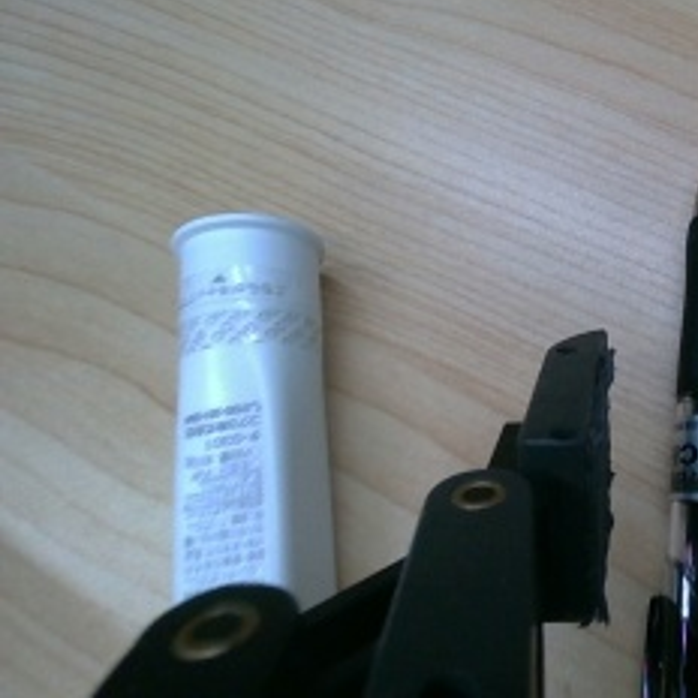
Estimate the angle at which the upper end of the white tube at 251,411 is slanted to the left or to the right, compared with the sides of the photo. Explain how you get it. Ends: upper 249,214; lower 254,617
Result: 1 degree left.
